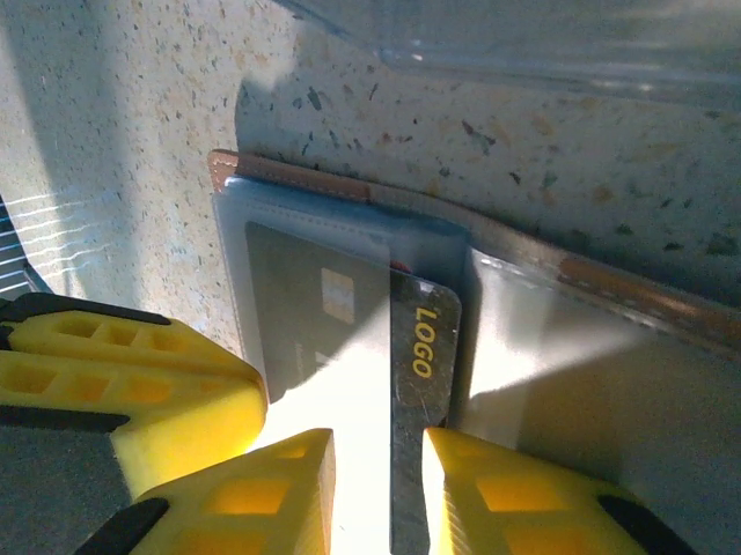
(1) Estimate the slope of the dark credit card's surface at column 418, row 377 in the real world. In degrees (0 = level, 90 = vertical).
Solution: 8 degrees
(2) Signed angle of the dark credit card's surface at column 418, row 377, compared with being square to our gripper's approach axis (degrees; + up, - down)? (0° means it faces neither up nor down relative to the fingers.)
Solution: -2
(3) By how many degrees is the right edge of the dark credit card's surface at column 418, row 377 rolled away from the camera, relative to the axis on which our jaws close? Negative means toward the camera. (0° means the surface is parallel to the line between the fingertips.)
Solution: -35
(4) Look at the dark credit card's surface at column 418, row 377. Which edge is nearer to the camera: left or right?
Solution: the right edge
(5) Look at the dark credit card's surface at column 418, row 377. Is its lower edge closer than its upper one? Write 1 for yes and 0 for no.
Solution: 0
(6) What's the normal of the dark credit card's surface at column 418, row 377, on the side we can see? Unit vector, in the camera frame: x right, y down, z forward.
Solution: [-0.57, 0.39, -0.72]
